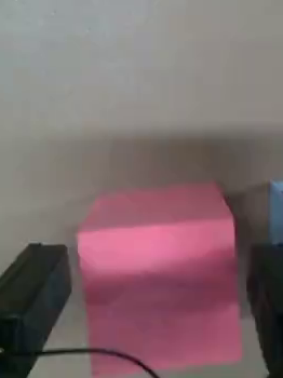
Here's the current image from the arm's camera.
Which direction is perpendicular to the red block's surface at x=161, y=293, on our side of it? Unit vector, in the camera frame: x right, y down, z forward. (-0.01, 0.23, -0.97)
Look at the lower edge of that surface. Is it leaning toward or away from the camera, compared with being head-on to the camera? Away.
